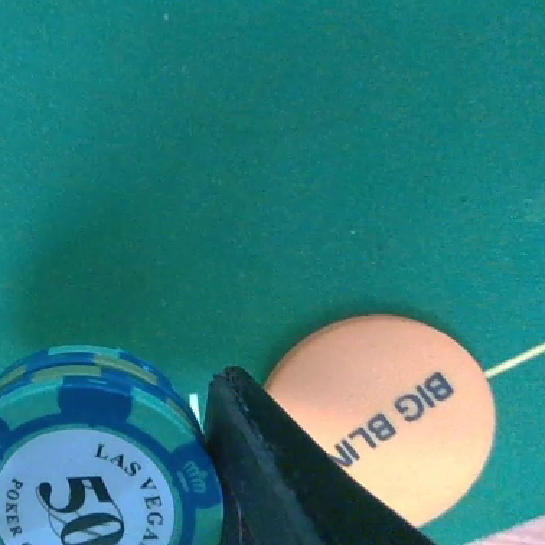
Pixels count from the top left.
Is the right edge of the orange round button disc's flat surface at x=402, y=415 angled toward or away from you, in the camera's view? away from me
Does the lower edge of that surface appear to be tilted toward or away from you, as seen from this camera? away from me
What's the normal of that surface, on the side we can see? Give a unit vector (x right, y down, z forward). [0.31, 0.25, -0.92]
